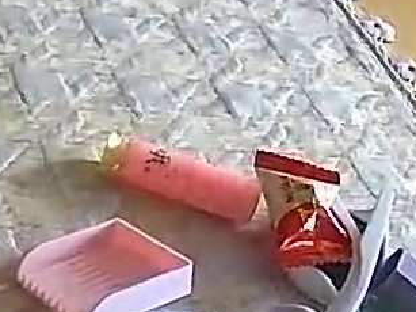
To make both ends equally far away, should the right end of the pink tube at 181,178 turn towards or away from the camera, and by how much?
Turn it 3 degrees towards the camera.
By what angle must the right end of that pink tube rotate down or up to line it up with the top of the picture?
Turn it 18 degrees up.
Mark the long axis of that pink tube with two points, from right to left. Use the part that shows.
260,205 and 101,152
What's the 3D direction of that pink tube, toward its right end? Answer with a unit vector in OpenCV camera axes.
[0.95, 0.31, 0.08]
